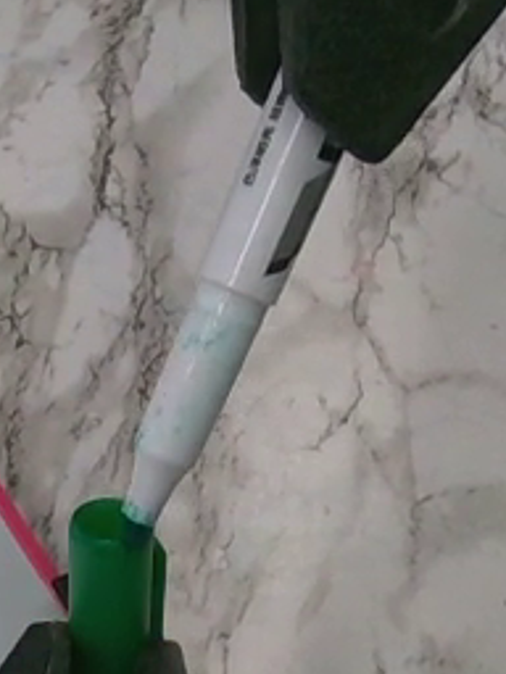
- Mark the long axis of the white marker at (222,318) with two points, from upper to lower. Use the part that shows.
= (319,94) and (133,524)
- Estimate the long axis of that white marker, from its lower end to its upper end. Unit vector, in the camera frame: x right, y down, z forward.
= (0.40, -0.91, -0.12)
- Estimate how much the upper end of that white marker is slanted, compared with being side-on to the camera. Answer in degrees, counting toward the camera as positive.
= 7
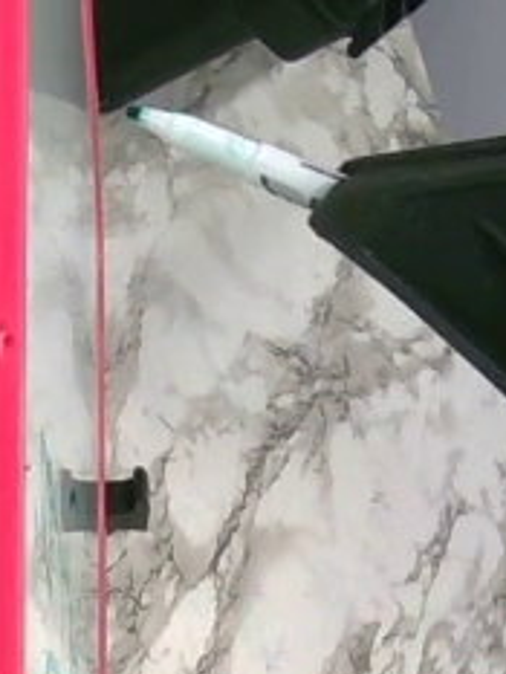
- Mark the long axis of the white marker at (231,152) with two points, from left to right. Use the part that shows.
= (128,110) and (333,193)
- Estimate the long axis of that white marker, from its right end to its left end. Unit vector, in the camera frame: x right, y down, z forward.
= (-0.91, -0.40, 0.10)
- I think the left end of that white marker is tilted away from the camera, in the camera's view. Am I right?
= yes
